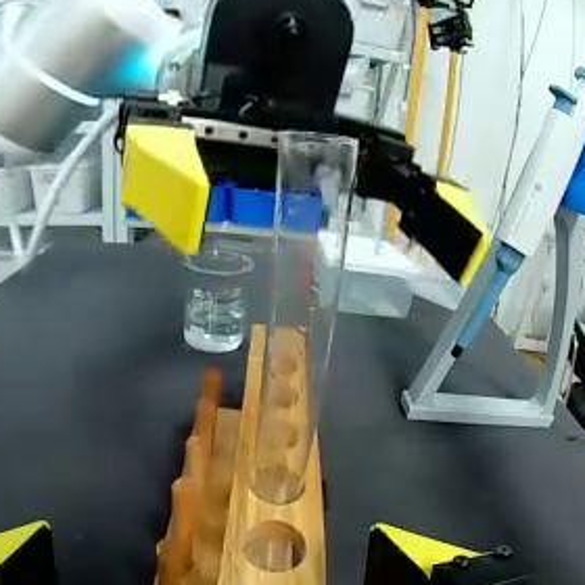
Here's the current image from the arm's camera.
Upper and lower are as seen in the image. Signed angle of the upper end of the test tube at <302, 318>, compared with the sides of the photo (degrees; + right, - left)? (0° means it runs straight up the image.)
6
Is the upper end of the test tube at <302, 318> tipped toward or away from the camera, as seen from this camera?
toward
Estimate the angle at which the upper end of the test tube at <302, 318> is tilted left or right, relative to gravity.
left by 2°
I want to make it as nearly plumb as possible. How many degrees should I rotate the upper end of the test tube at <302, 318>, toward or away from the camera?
turn it toward the camera by 3°
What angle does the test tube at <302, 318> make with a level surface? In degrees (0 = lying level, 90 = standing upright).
86°
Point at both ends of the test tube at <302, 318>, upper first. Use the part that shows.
<317, 133> and <276, 503>
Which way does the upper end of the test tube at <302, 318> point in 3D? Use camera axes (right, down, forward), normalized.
[0.09, -0.95, -0.30]
